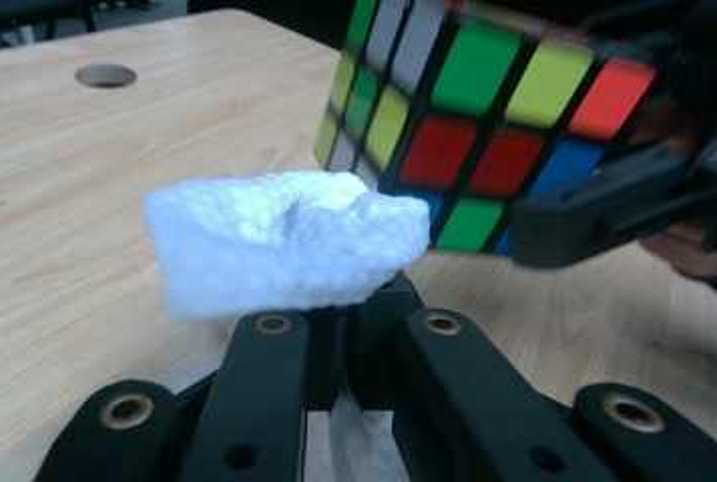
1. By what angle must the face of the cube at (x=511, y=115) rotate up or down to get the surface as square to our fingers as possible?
Turn it up by 20 degrees.
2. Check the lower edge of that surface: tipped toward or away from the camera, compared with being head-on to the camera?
Away from the camera.
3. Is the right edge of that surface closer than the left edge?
No.
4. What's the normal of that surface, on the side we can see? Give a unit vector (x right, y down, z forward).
[0.21, 0.61, -0.77]
